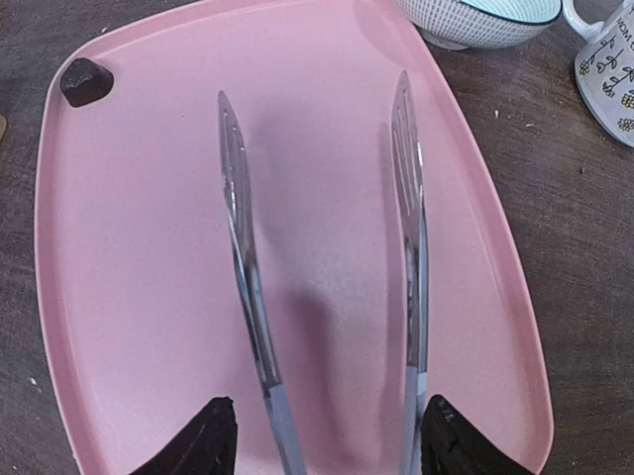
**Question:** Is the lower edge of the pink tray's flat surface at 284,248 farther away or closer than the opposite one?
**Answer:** Closer.

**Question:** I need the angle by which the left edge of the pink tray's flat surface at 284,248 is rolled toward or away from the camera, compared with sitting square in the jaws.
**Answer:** Toward by 3°.

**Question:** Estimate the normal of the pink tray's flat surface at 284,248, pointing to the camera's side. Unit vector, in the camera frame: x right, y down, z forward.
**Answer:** [0.02, -0.21, -0.98]

